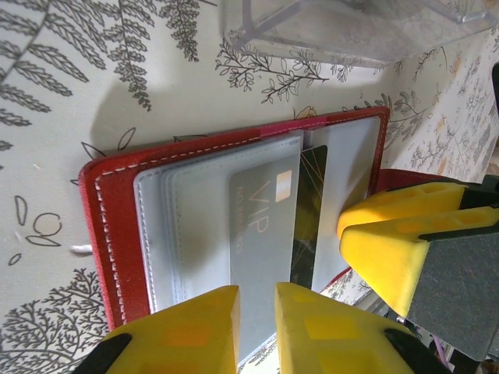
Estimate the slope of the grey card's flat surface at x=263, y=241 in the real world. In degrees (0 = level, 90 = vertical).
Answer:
1 degree
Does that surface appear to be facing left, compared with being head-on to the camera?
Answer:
No
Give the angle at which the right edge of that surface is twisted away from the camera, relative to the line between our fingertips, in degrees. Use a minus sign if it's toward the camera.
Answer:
45
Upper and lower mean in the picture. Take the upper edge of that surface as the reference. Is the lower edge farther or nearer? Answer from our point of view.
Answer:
Farther
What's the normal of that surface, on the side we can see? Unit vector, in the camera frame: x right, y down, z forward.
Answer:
x=0.69, y=0.28, z=-0.66
